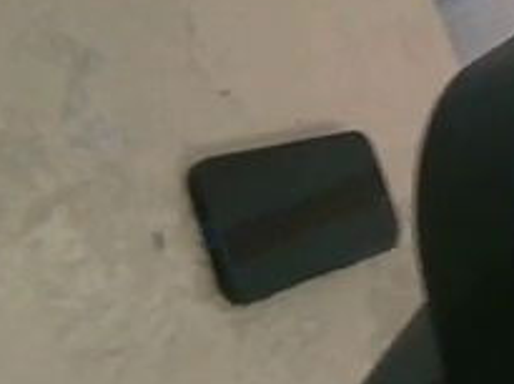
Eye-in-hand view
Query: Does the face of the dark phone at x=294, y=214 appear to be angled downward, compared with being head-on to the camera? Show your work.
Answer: Normal (right, down, forward): x=0.70, y=-0.29, z=-0.65
Result: no
